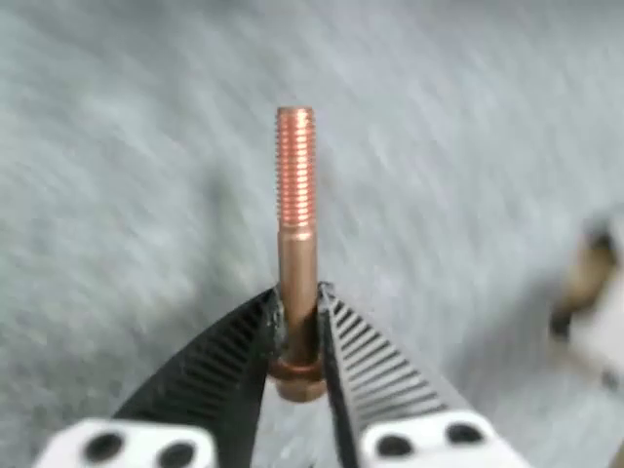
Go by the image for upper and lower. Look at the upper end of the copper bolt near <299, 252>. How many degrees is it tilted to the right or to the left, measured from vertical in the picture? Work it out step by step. Ends: upper <294, 107>; lower <303, 401>
Result: left by 2 degrees
